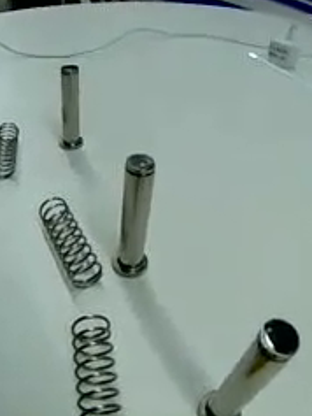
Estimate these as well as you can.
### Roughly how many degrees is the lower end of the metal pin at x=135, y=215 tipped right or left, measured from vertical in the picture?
5 degrees left

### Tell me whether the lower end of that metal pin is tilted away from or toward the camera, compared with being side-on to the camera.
away

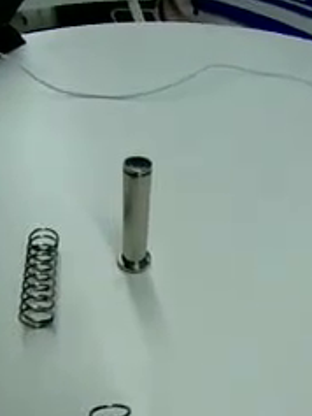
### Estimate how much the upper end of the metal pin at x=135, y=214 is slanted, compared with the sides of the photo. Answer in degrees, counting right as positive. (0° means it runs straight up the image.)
2

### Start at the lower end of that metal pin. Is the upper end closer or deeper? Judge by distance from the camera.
closer

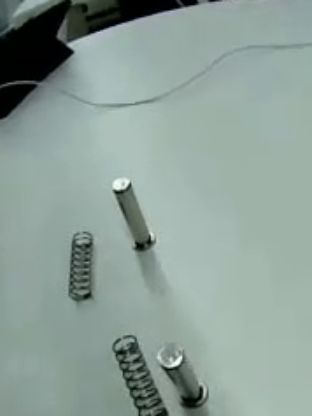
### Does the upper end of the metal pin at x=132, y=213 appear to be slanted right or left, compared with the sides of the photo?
left

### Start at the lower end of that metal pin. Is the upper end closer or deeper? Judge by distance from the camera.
closer

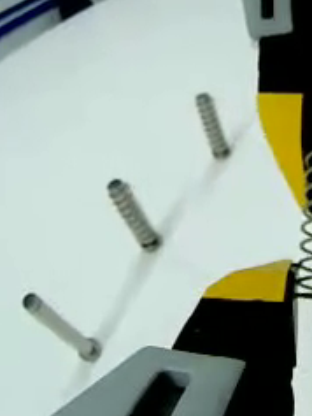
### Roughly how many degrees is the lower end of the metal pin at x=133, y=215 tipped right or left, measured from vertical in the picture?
31 degrees right

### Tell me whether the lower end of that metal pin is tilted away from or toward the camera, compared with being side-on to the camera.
away

